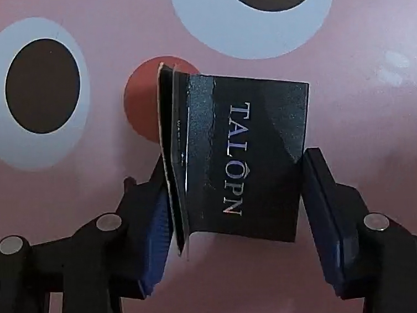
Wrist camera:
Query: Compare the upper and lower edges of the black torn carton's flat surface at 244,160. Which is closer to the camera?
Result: upper
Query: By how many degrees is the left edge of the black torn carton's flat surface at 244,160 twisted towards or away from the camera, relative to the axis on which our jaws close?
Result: 2° away
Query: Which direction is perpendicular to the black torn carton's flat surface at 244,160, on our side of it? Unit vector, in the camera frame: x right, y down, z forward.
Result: [-0.11, 0.22, -0.97]
